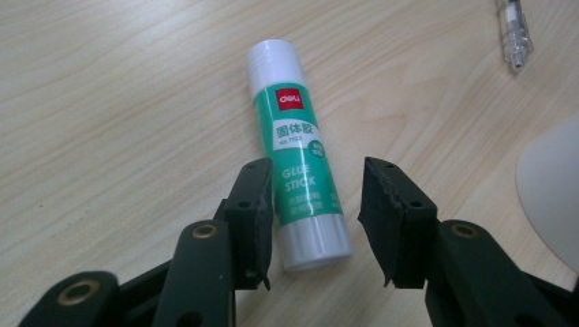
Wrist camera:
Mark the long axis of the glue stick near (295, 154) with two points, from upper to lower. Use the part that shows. (267, 40) and (322, 265)
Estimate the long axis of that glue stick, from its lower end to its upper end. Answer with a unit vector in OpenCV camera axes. [-0.21, -0.91, 0.35]
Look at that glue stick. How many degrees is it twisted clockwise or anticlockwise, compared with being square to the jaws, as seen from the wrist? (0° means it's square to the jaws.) anticlockwise by 16°
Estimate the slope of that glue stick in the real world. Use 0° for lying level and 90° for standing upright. 3°
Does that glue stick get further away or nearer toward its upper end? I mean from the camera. further away
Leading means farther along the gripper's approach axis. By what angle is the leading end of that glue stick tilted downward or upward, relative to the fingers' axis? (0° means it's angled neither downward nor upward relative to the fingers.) up by 52°
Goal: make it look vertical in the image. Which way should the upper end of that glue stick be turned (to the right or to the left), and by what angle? turn it right by 14°
